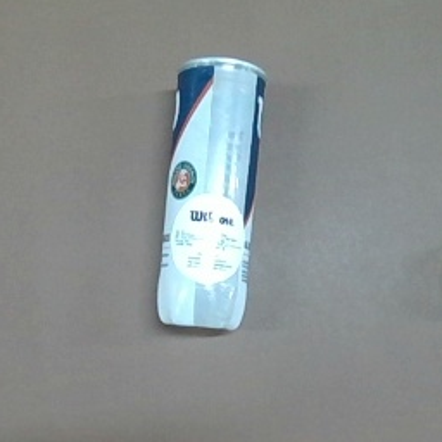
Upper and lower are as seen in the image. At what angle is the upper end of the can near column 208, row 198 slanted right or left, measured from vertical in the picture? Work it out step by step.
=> Ends: upper column 214, row 57; lower column 202, row 326
Result: Right by 2 deg
